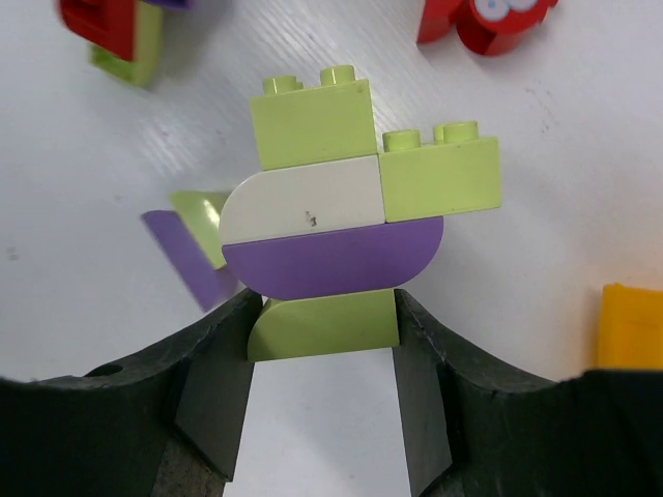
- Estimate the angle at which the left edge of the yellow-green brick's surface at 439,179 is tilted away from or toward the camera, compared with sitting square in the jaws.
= 3° away.
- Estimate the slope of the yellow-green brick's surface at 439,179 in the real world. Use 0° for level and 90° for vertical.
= 10°.
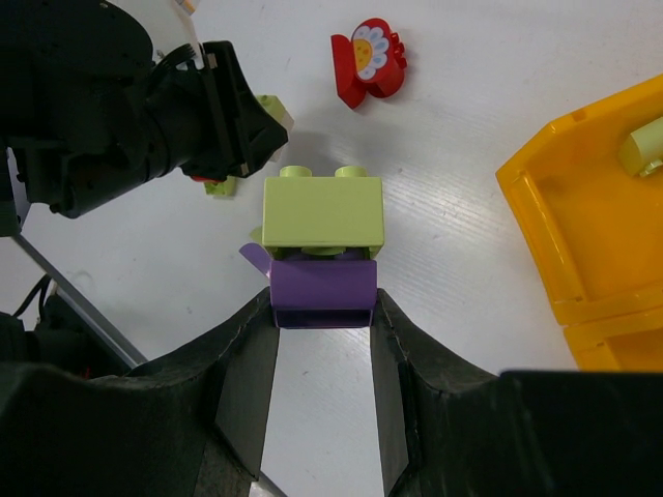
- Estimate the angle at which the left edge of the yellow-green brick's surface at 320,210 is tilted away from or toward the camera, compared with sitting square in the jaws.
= 5° toward.
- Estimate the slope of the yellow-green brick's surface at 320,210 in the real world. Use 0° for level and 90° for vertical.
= 32°.
